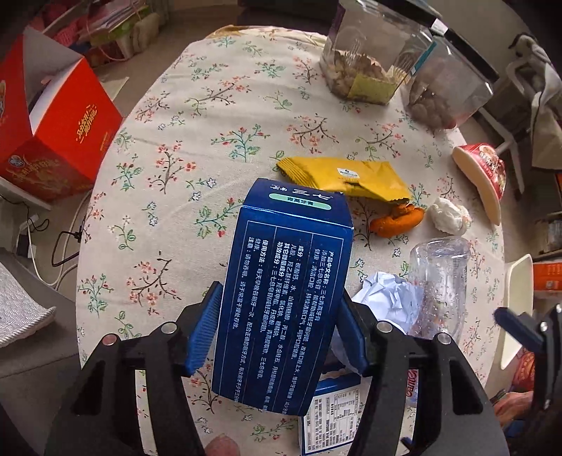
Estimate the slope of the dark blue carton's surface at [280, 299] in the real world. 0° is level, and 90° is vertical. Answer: 10 deg
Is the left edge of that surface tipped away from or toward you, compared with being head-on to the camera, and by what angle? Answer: 0 deg
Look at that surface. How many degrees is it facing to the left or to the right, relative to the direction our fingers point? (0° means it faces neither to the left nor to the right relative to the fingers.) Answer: 2 deg to the left
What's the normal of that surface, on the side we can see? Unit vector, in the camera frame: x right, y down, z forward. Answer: [-0.01, -0.10, -1.00]
